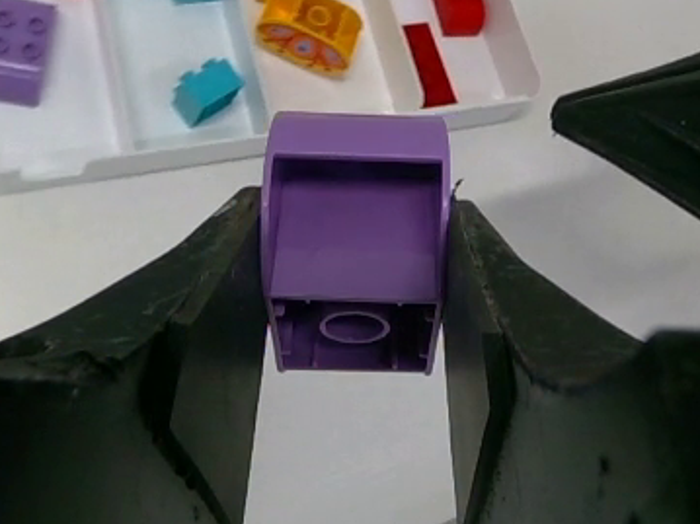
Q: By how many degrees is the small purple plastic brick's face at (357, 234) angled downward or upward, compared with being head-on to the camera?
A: 9 deg up
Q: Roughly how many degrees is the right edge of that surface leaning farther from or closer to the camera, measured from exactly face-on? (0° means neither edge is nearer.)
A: 1 deg closer
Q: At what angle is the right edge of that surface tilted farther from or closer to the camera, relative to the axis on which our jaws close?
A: 2 deg farther
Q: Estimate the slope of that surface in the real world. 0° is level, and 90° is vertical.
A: 25 deg
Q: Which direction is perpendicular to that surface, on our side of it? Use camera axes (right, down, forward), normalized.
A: [-0.02, -0.12, -0.99]
